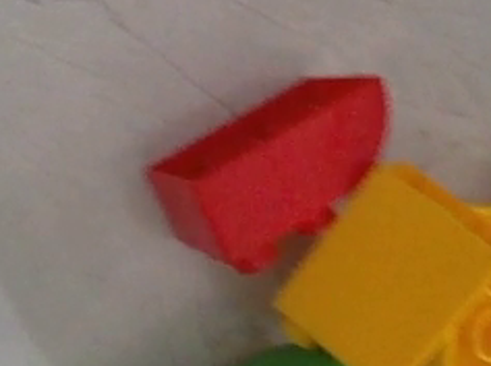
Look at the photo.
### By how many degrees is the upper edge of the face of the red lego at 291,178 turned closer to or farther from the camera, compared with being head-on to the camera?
6° closer.

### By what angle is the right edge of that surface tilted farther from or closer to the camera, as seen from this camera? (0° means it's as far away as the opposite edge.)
27° farther.

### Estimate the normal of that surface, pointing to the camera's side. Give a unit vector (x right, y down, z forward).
x=0.40, y=0.11, z=-0.91

